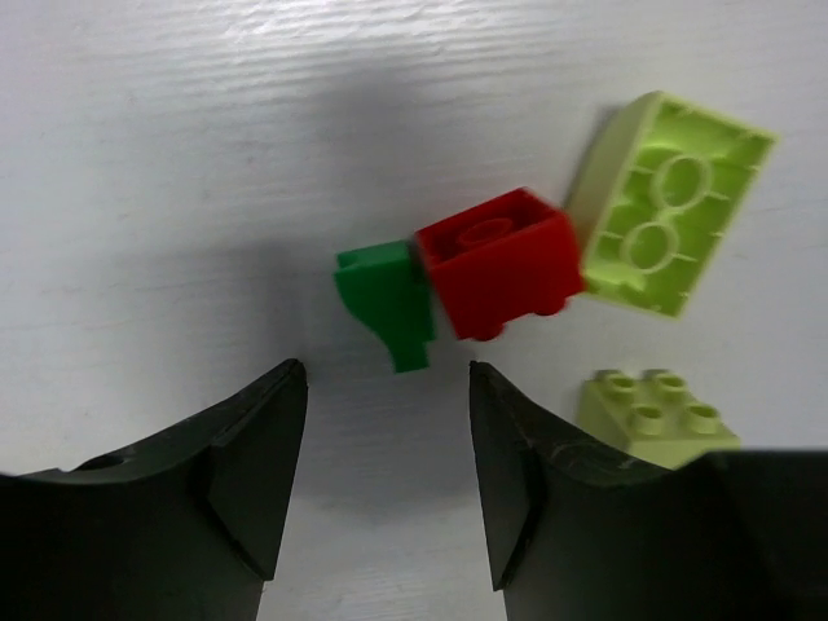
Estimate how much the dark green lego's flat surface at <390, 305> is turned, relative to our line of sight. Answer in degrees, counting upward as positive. -25
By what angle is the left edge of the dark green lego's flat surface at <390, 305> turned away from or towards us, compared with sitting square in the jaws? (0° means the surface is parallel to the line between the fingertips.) 5° towards.
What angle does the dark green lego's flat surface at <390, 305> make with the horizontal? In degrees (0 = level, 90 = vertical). 2°.
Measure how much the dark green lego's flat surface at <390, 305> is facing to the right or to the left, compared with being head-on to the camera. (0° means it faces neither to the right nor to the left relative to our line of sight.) 3° right.
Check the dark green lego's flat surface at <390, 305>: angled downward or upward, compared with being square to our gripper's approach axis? Up.
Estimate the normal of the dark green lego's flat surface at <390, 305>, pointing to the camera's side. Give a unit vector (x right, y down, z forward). [0.10, 0.44, -0.89]
